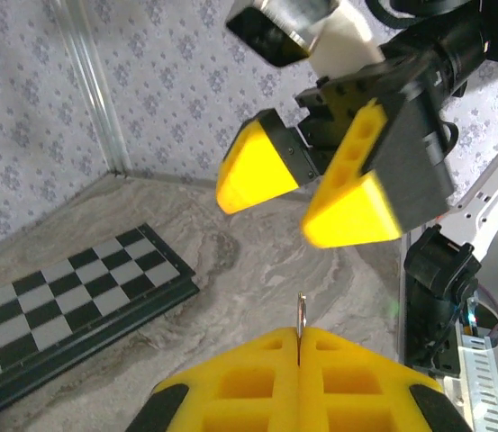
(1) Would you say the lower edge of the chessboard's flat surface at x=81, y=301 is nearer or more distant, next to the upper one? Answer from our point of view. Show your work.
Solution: Normal (right, down, forward): [-0.06, -0.80, -0.59]
Result: Nearer.
